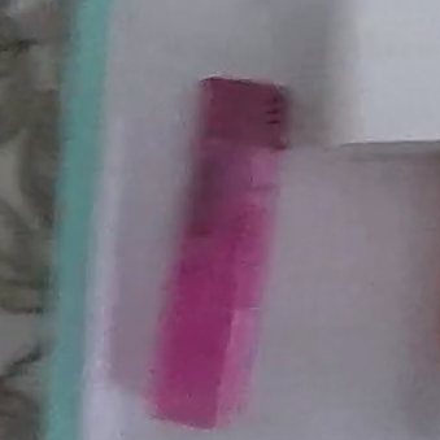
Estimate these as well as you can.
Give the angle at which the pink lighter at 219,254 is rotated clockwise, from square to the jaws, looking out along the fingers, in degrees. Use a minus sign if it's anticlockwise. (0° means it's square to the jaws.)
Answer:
11
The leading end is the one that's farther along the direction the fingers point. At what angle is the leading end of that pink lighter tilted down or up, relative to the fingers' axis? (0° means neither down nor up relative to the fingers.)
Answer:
52 degrees up
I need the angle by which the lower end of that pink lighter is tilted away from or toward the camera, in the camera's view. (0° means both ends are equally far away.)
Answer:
3 degrees away
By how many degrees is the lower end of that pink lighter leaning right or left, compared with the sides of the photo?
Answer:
9 degrees left
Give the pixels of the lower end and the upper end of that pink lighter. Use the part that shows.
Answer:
190,427 and 245,79
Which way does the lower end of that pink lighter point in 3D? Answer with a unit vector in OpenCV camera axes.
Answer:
(-0.14, 0.99, 0.00)
